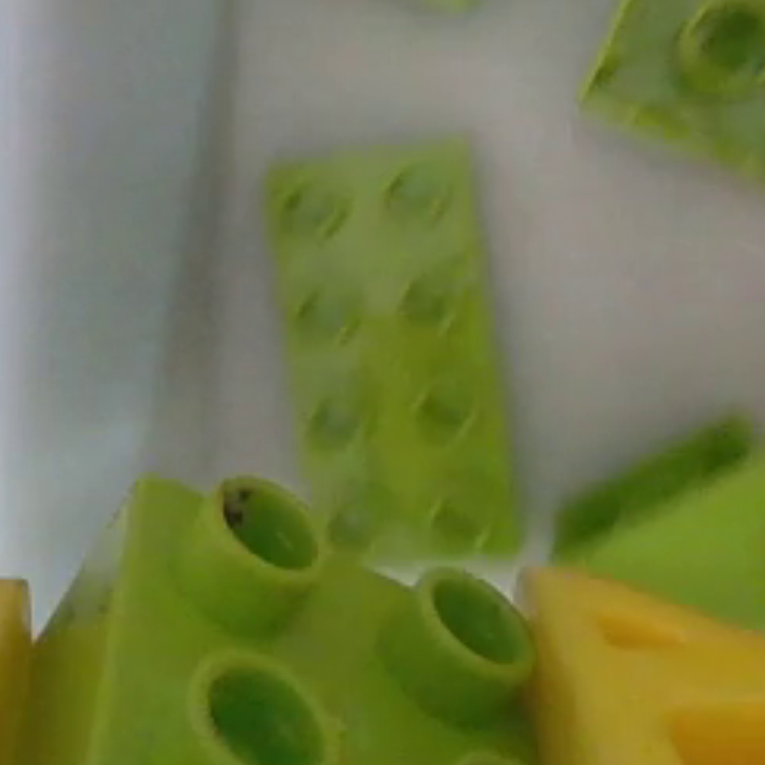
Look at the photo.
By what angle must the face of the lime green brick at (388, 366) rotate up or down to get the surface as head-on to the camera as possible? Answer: Turn it up by 6°
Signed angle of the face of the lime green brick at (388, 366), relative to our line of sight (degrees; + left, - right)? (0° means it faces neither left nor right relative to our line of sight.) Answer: 5
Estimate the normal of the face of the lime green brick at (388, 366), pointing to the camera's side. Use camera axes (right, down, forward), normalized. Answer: (-0.09, 0.12, -0.99)
